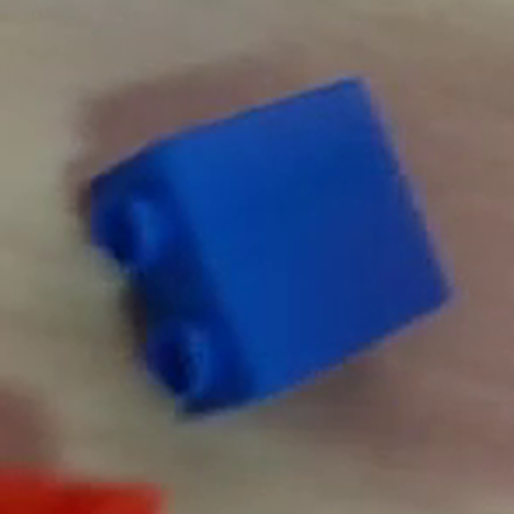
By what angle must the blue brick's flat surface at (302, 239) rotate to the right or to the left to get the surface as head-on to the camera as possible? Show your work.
Normal (right, down, forward): [0.61, -0.26, -0.75]
Result: turn it 41 degrees left
